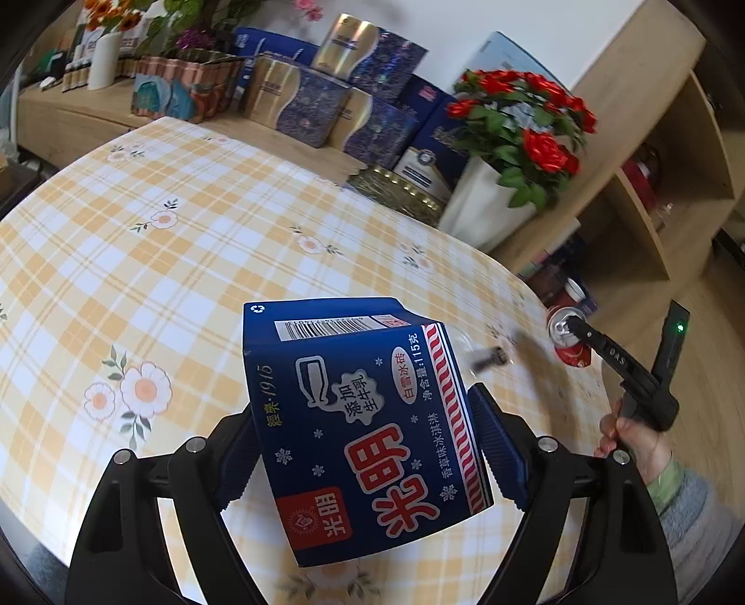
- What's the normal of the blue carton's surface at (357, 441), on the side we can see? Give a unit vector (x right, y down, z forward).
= [0.26, -0.30, -0.92]
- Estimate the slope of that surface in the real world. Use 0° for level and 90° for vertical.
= 26 degrees
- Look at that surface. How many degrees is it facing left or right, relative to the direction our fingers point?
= Right by 17 degrees
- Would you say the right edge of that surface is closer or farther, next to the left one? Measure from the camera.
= Farther
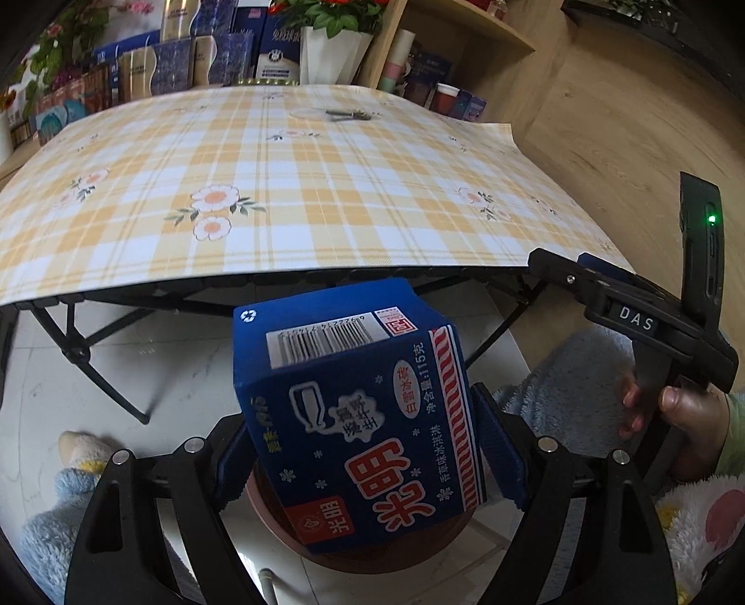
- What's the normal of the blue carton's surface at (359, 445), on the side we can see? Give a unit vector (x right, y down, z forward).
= [0.24, -0.09, -0.97]
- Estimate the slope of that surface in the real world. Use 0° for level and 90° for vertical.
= 32 degrees
